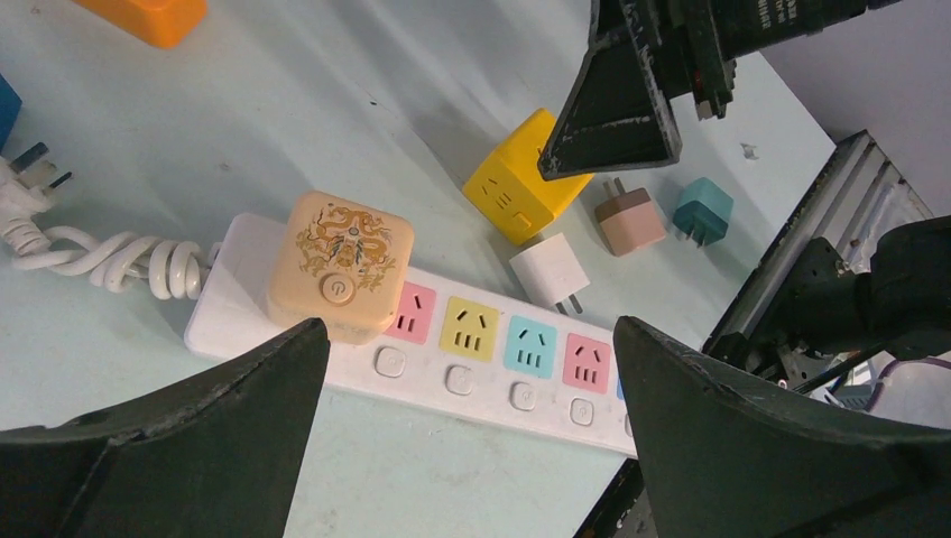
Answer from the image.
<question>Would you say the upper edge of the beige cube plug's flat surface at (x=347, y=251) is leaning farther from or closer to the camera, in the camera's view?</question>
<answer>Farther.</answer>
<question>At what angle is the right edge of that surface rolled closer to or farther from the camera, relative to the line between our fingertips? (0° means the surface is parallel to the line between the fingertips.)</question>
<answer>22 degrees farther.</answer>
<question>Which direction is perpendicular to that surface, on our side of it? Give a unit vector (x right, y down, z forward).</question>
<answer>x=0.37, y=-0.27, z=-0.89</answer>
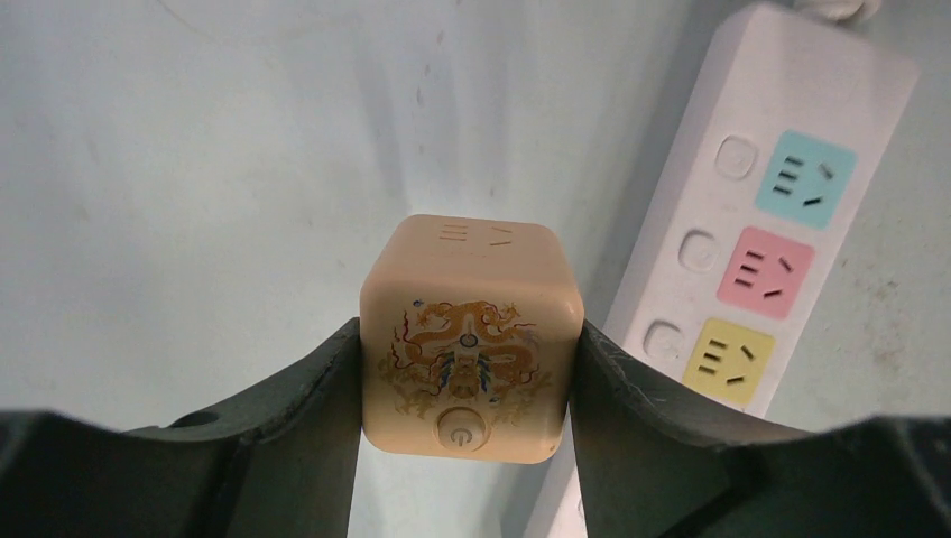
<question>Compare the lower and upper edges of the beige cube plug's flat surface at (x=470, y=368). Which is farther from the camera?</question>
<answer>Lower.</answer>
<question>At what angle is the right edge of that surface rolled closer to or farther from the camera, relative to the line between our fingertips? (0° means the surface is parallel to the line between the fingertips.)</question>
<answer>2 degrees closer.</answer>
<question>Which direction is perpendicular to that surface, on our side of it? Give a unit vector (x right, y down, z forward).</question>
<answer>x=-0.03, y=0.28, z=-0.96</answer>
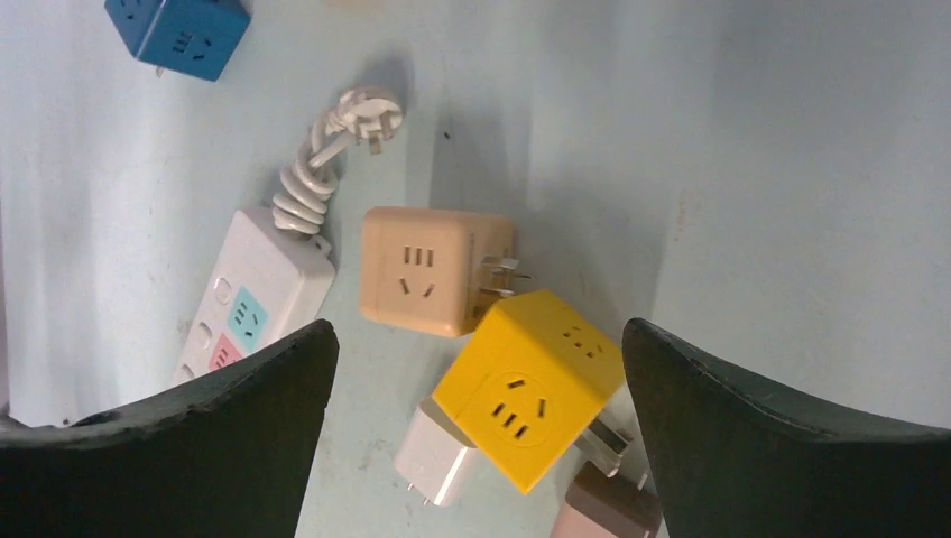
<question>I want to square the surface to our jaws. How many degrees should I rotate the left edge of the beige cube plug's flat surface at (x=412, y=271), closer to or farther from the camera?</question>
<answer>Turn it 28 degrees closer to the camera.</answer>
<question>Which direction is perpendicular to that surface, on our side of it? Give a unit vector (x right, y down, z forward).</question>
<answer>x=-0.48, y=0.06, z=-0.87</answer>
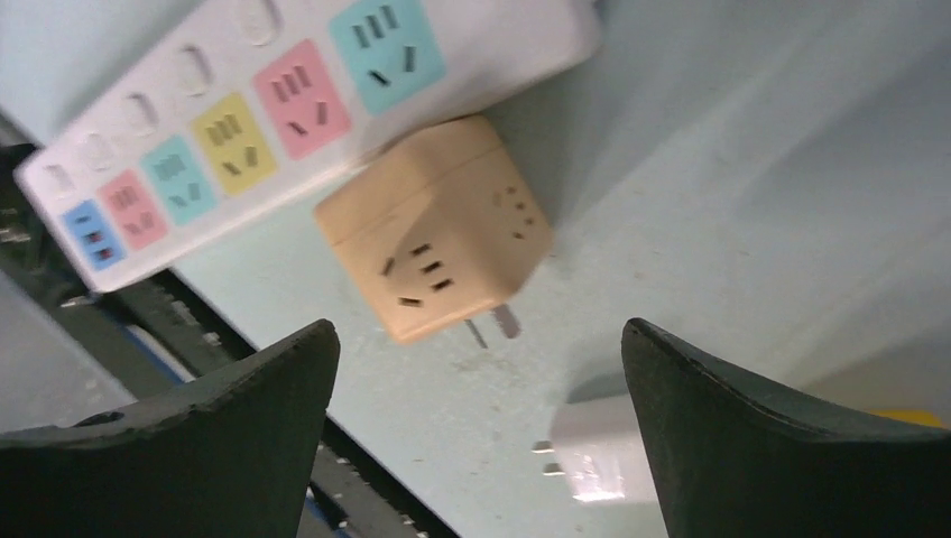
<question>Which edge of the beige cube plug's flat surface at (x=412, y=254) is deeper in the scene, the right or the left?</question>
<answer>Left.</answer>
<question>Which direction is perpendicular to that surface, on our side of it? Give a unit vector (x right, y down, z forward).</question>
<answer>x=-0.35, y=0.37, z=-0.86</answer>
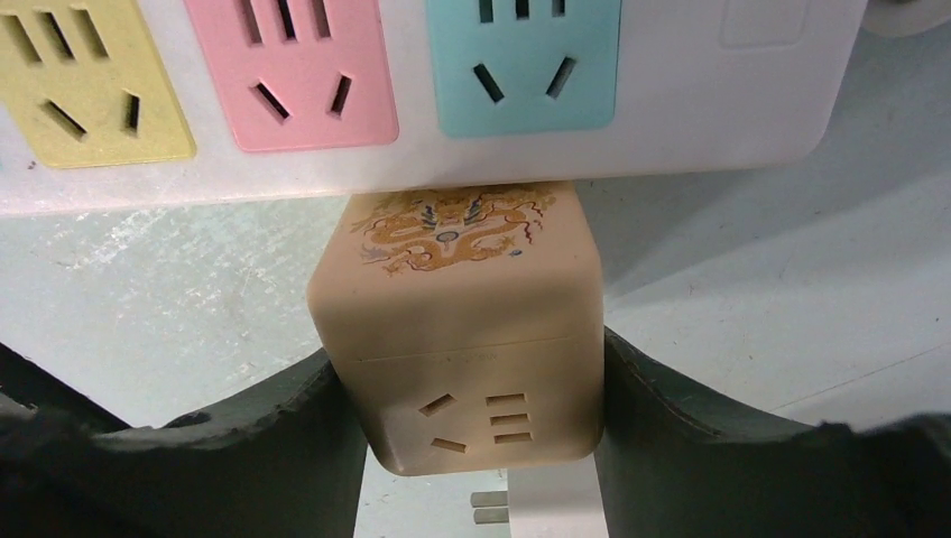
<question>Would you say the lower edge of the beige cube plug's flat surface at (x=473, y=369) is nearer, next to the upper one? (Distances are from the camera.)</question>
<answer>Nope.</answer>
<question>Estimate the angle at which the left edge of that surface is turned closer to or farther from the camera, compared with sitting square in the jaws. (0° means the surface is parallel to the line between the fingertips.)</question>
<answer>1 degree closer.</answer>
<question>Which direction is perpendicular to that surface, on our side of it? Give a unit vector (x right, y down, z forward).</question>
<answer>x=0.00, y=0.56, z=-0.83</answer>
